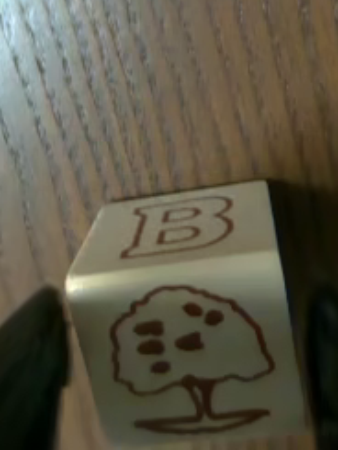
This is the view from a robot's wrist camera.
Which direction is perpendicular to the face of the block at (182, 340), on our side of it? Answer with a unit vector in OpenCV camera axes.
(-0.04, 0.37, -0.93)

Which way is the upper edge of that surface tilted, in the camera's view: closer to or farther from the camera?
Closer to the camera.

